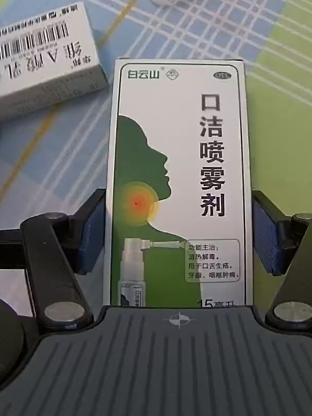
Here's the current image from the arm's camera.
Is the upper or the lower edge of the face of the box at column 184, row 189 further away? upper
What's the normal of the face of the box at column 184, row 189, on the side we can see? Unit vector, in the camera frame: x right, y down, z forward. [-0.05, -0.13, -0.99]
